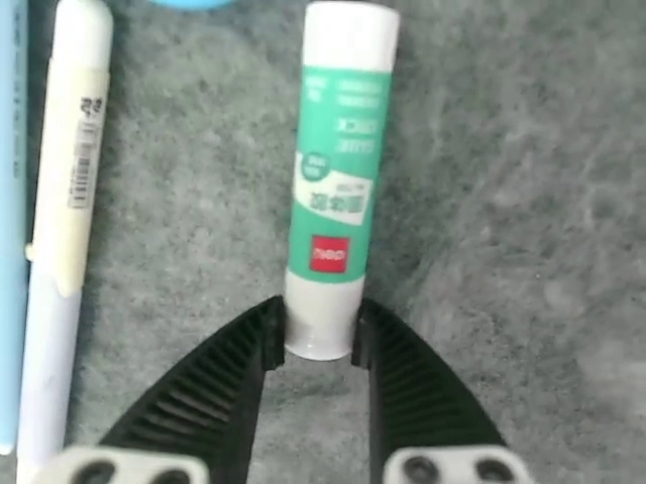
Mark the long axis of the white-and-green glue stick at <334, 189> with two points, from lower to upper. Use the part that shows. <316, 360> and <353, 1>
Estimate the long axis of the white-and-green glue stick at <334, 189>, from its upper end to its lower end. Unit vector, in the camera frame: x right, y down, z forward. x=-0.09, y=0.93, z=0.35
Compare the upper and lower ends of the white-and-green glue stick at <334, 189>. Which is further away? Lower
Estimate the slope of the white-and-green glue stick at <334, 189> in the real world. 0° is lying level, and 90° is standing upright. 3 degrees
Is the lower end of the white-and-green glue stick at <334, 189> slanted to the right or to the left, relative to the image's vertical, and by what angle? Left by 6 degrees
